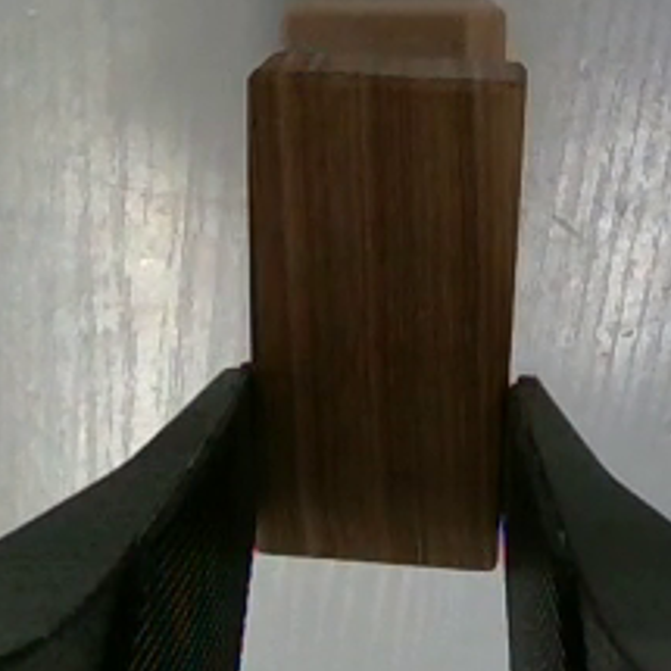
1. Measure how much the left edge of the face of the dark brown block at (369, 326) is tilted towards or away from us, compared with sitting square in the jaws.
away from us by 6 degrees
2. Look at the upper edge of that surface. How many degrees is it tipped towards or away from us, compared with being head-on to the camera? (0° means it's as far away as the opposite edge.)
towards us by 20 degrees
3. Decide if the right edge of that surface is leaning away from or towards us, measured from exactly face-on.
towards us
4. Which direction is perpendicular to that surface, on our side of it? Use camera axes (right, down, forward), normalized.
x=-0.19, y=0.34, z=-0.92
